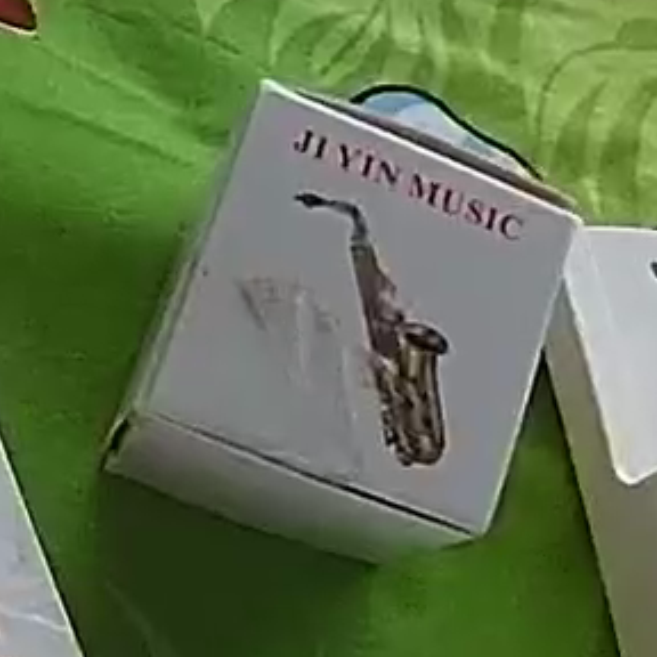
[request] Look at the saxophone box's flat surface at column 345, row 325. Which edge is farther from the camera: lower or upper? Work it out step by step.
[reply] Normal (right, down, forward): (0.25, -0.21, -0.94)
Result: The upper edge.
